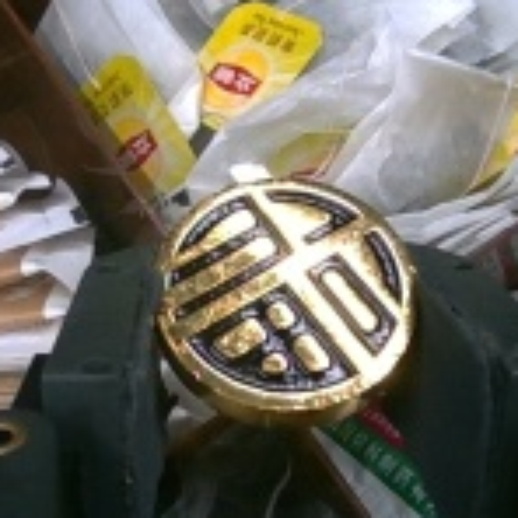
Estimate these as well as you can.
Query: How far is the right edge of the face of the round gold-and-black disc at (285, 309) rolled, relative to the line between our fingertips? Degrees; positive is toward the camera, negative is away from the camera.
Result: 4
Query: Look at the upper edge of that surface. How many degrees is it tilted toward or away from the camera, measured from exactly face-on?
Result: 28° away
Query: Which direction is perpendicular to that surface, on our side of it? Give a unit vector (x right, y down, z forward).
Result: (-0.01, -0.52, -0.85)
